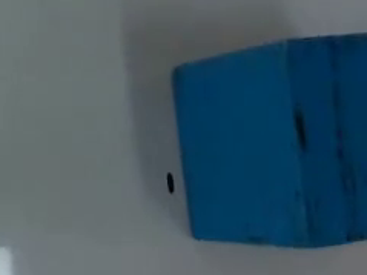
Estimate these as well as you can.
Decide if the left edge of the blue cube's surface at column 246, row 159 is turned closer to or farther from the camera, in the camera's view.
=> Farther
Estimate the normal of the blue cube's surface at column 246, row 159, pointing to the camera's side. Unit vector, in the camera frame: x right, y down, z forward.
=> x=-0.88, y=0.09, z=-0.47
